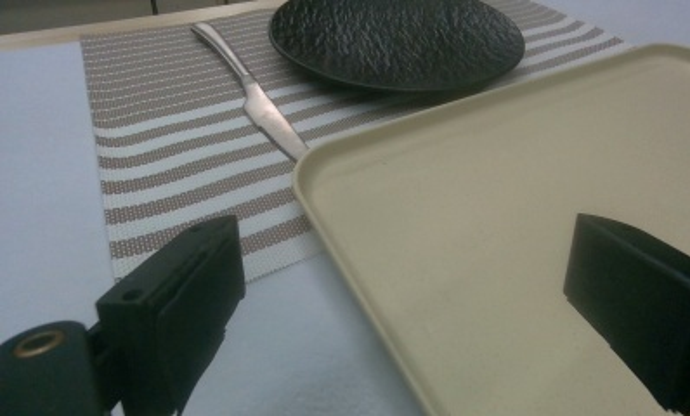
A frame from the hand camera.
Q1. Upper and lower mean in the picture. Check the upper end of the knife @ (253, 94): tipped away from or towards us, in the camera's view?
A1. away

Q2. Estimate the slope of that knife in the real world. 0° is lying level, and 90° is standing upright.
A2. 1°

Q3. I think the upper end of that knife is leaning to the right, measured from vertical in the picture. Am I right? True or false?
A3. false

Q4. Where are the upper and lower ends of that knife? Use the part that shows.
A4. (203, 19) and (297, 159)

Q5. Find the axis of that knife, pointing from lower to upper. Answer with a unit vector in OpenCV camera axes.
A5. (-0.47, -0.67, 0.57)

